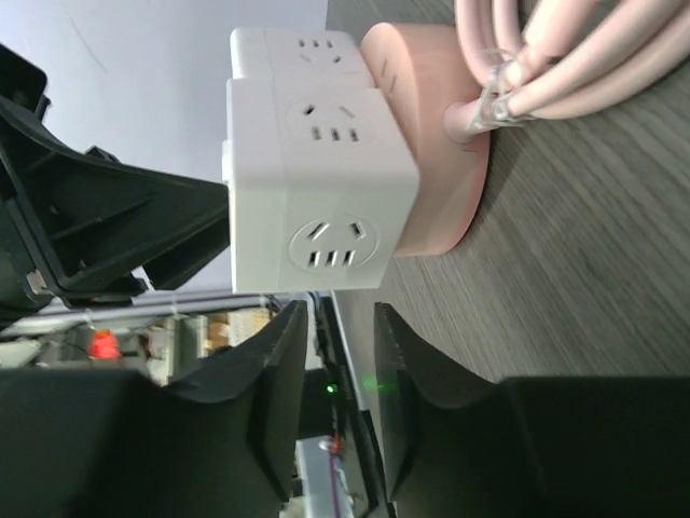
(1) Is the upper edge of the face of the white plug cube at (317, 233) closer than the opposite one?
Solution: Yep
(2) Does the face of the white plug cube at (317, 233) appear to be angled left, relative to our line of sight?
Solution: Nope
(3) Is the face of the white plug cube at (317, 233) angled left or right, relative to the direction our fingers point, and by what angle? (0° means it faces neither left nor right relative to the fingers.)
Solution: 11° right
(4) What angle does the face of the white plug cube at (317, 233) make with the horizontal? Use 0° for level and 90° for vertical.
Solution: 88°
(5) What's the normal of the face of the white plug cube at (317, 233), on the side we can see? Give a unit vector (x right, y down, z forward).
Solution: x=0.19, y=0.72, z=-0.67
